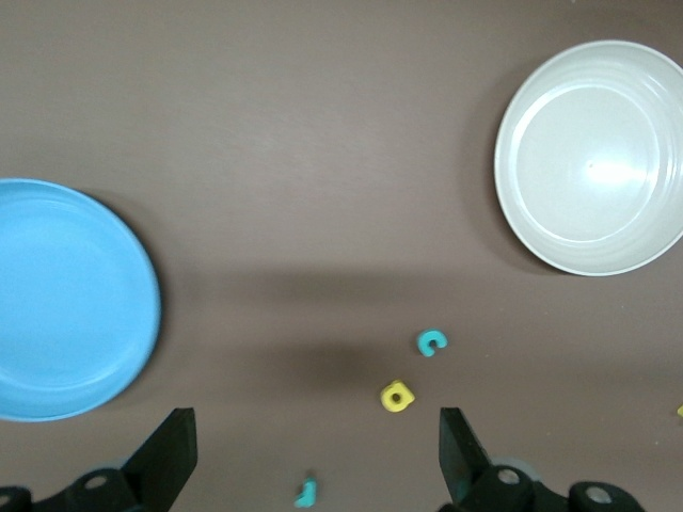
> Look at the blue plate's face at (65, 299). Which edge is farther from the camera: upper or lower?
lower
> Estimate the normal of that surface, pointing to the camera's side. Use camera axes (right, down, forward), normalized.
x=0.05, y=0.10, z=-0.99
